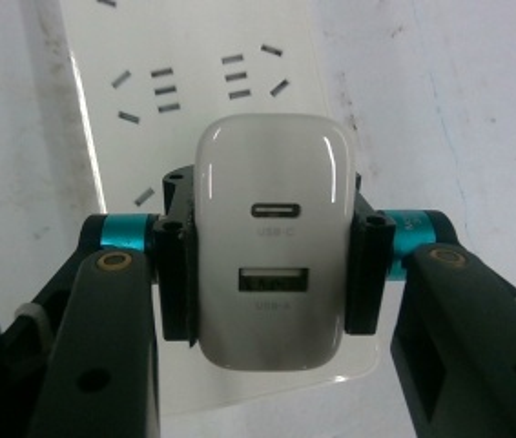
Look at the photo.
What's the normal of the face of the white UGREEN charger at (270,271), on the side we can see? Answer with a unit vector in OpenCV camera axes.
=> (0.04, 0.17, -0.98)
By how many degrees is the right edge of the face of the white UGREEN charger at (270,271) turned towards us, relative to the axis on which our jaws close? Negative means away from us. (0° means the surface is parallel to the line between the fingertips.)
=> 3
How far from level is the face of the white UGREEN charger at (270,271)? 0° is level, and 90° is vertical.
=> 12 degrees
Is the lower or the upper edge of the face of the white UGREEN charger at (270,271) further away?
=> Lower
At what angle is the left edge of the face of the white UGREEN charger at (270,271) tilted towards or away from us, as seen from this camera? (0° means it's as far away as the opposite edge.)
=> 4 degrees towards
